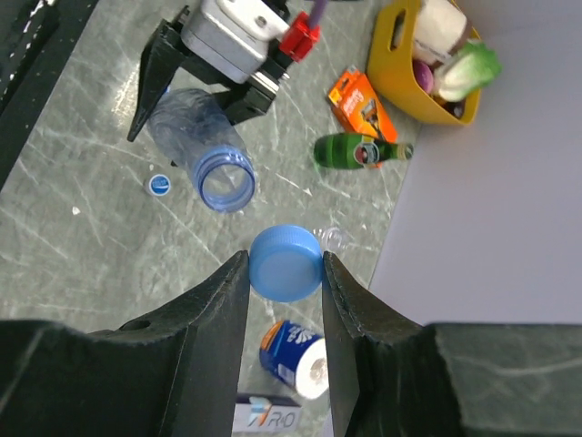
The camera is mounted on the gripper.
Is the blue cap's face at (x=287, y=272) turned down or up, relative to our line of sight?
Down.
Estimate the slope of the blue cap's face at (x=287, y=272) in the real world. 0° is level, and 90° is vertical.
42 deg.
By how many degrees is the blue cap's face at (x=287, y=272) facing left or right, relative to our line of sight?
Right by 3 deg.
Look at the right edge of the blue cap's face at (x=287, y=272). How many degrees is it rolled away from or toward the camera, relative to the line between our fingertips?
Away from the camera by 4 deg.
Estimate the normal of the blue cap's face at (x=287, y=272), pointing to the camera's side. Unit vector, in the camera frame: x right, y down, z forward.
[0.05, 0.50, -0.86]
